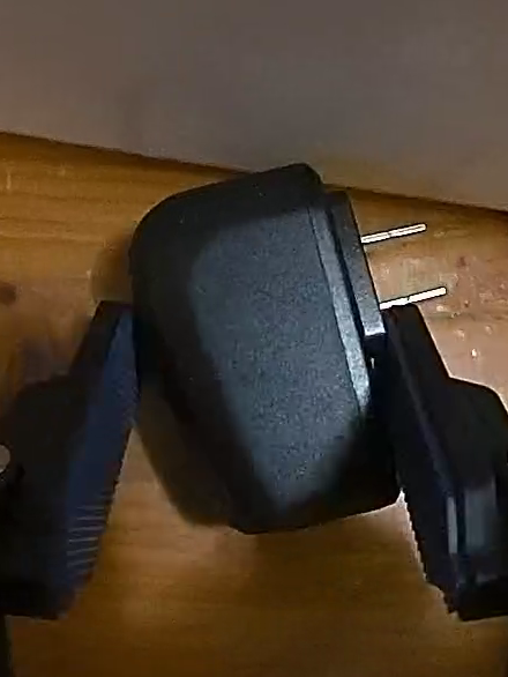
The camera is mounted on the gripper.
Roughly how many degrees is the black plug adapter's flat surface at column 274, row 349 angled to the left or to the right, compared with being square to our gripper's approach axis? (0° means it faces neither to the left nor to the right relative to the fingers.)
right by 2 deg
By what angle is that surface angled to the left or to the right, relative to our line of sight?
right by 4 deg
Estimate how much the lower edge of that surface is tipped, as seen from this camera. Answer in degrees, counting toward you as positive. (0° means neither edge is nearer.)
1
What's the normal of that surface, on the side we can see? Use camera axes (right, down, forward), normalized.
[0.05, -0.04, -1.00]
